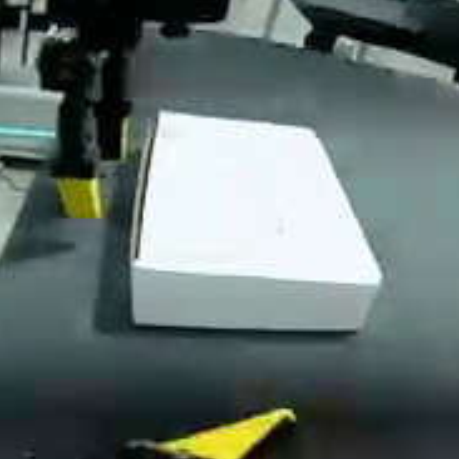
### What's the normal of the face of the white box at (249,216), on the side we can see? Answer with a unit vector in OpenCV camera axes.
x=0.16, y=-0.82, z=-0.55

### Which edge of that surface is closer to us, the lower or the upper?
Lower.

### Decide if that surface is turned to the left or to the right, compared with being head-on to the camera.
Right.

